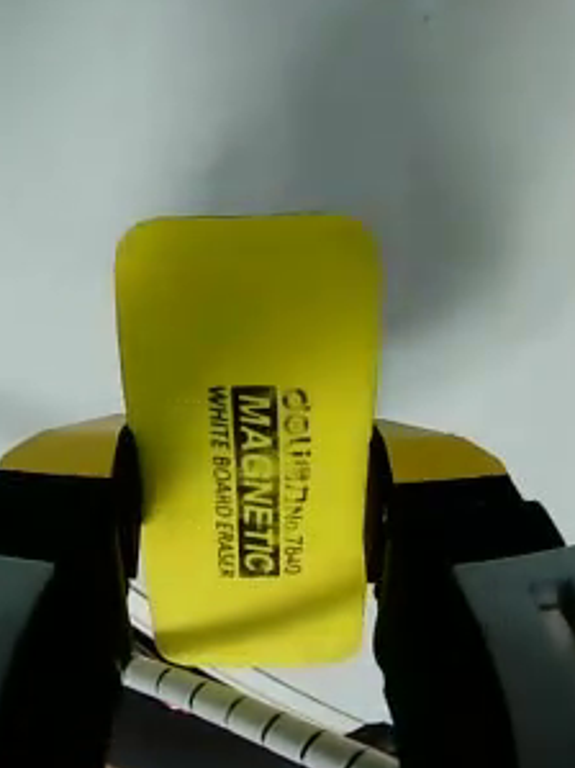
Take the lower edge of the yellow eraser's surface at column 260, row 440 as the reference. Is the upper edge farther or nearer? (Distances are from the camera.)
nearer
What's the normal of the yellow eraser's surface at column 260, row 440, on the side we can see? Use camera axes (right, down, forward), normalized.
(0.06, 0.28, -0.96)
